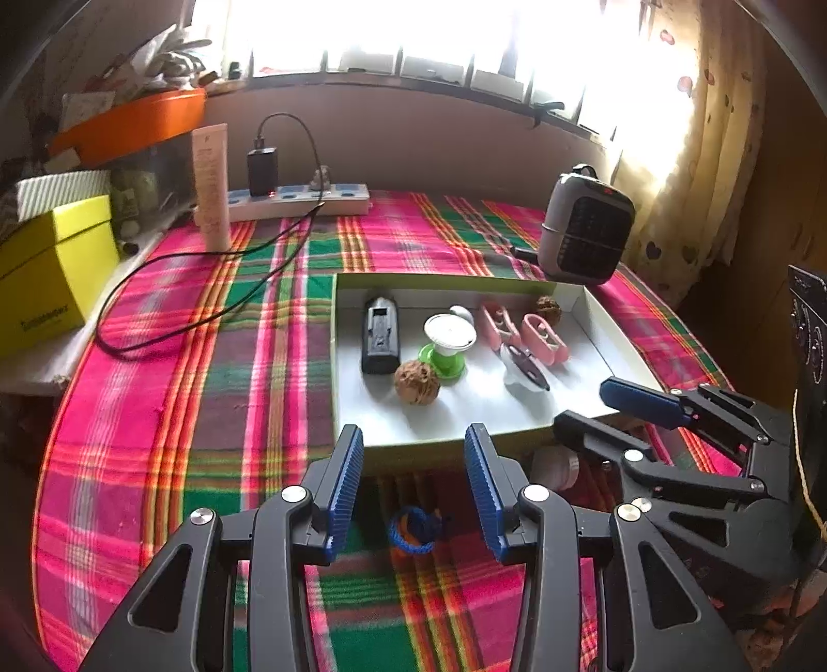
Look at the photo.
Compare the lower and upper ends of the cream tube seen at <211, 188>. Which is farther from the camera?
Lower
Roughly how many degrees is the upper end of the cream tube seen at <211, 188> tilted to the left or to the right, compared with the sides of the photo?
Left by 3°
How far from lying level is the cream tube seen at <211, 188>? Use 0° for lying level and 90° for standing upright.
84°
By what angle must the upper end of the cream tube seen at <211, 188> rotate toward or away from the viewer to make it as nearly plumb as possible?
Turn it toward the viewer by 5°
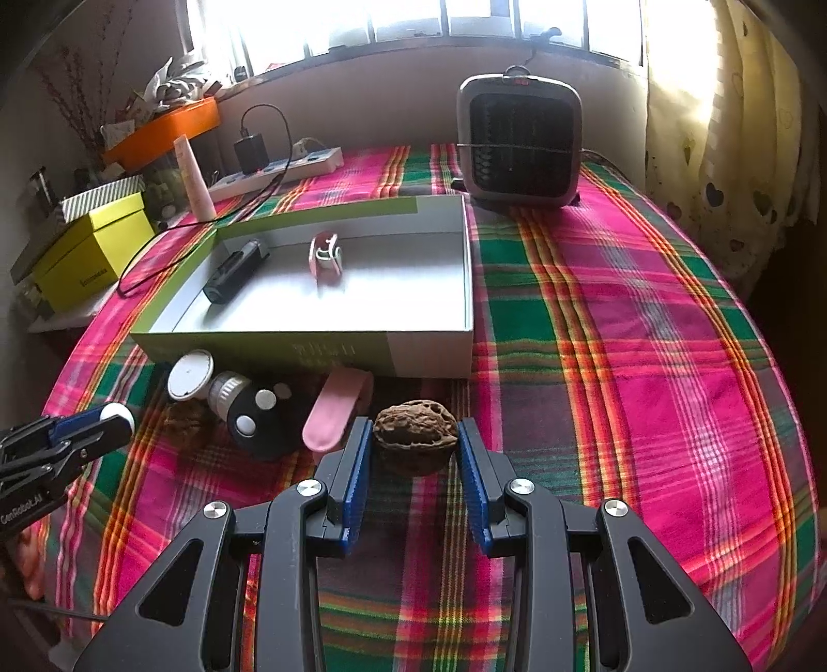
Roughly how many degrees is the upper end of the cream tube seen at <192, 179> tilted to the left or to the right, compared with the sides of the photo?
Left by 19°
